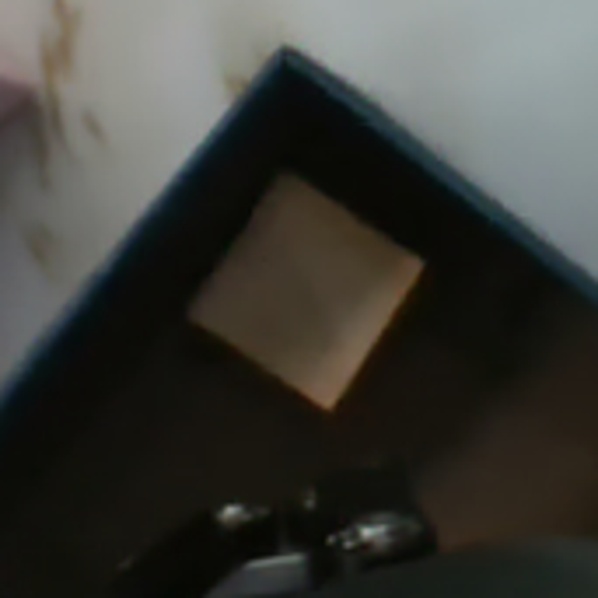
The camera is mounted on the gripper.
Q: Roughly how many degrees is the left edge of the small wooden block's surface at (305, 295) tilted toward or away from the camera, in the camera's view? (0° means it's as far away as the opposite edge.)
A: 12° away
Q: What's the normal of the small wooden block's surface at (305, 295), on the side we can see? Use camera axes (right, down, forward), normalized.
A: [-0.21, 0.02, -0.98]
